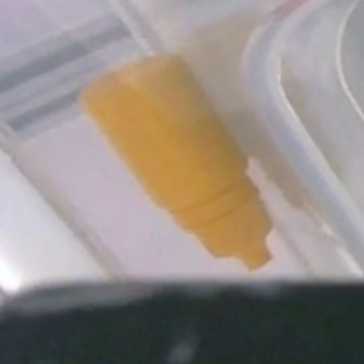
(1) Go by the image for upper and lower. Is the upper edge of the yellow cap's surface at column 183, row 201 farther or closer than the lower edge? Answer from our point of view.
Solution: closer
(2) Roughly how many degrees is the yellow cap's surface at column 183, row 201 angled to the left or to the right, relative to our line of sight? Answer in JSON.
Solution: {"direction": "right", "degrees": 3}
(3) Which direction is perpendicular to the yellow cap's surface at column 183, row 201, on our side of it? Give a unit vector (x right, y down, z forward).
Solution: [0.05, 0.34, -0.94]
